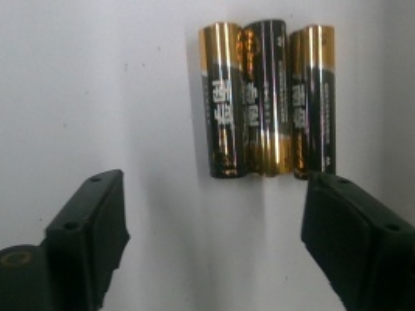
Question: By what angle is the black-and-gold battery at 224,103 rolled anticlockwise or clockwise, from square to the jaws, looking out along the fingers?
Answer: Anticlockwise by 7°

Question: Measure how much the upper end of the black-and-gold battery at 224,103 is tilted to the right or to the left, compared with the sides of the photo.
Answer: Left by 6°

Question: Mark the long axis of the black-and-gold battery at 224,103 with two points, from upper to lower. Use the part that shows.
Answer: 216,22 and 231,177

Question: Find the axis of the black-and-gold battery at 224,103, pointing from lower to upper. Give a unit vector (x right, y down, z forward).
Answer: [-0.11, -0.99, -0.10]

